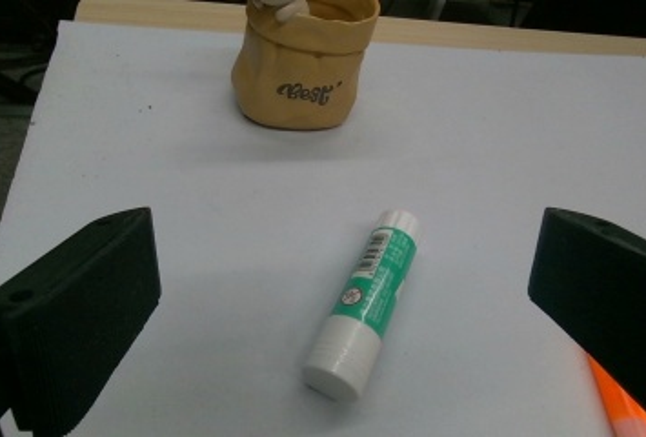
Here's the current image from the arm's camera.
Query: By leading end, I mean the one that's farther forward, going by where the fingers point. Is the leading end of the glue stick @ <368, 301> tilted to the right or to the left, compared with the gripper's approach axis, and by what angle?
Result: 28 degrees right.
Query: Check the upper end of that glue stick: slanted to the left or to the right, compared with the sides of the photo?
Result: Right.
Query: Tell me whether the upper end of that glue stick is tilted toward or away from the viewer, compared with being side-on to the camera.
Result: Away.
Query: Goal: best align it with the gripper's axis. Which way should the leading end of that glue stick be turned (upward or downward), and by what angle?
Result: Turn it 31 degrees down.
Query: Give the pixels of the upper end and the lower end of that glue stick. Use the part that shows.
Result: <405, 212> and <328, 396>
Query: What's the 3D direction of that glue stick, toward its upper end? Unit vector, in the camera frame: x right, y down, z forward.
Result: x=0.41, y=-0.68, z=0.60
